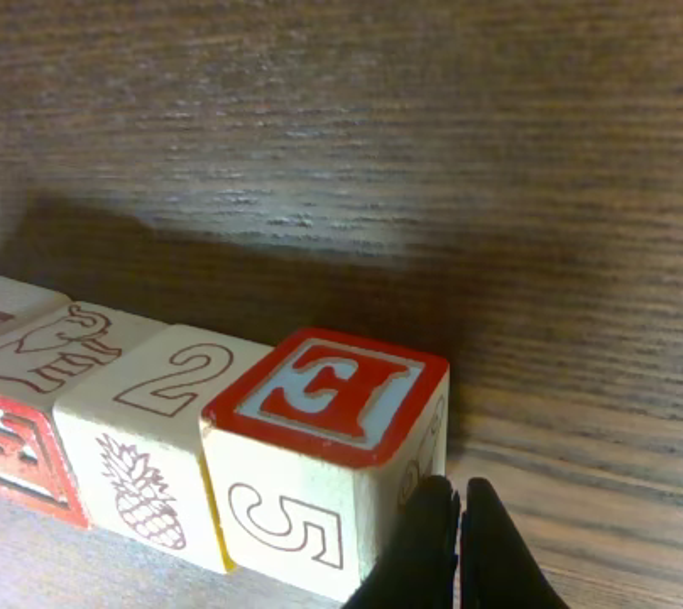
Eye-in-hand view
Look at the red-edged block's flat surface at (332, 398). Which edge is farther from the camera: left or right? Left
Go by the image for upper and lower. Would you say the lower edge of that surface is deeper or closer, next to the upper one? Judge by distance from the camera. Closer
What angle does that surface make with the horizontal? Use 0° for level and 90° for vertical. 86 degrees
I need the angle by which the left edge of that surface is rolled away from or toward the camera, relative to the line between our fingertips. 2 degrees toward
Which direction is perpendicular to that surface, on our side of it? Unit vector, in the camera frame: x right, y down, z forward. (-0.08, -0.84, -0.53)
